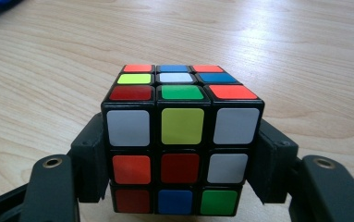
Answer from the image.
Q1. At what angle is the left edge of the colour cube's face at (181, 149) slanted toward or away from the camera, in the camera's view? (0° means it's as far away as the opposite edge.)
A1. toward by 7 degrees

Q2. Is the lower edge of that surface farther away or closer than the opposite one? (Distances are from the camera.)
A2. farther away

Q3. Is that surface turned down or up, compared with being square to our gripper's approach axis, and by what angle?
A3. down by 3 degrees

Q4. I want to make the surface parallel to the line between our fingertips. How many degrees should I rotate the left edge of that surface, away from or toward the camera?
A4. 0 degrees

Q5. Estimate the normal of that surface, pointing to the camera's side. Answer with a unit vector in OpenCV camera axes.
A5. (0.09, 0.36, -0.93)

